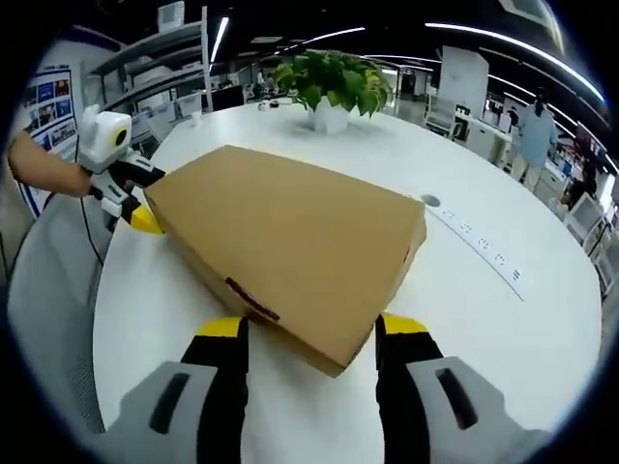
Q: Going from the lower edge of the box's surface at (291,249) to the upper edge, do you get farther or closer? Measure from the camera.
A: Farther
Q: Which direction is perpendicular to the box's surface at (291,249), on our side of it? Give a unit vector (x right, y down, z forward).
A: [-0.02, -0.72, -0.69]
